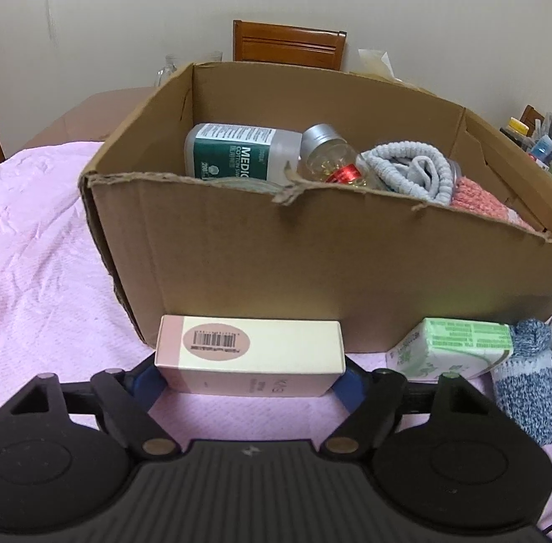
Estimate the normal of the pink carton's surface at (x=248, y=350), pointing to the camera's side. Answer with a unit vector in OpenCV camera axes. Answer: [0.12, -0.53, -0.84]
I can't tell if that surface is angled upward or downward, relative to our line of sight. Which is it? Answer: up
